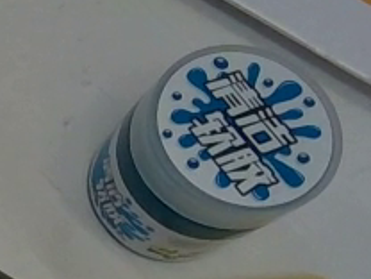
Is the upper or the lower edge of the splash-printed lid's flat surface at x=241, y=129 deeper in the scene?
upper

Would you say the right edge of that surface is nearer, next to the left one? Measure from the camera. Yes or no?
no

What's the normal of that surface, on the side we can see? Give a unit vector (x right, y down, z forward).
(0.39, -0.37, -0.84)

